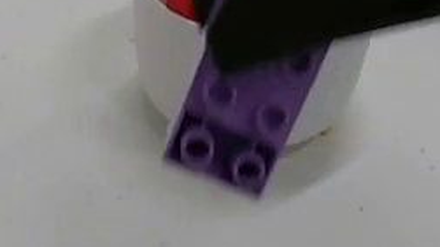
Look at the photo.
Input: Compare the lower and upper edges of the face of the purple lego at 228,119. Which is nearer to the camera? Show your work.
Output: Normal (right, down, forward): (-0.07, 0.19, -0.98)
Result: the upper edge
